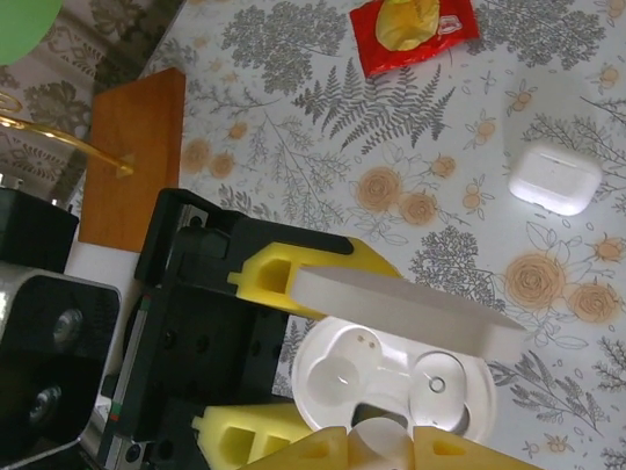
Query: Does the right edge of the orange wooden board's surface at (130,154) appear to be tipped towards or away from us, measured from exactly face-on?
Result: towards
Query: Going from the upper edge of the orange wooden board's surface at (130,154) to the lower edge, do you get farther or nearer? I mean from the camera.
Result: nearer
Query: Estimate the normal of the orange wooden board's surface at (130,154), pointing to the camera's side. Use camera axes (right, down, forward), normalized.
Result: [-0.44, -0.29, -0.85]
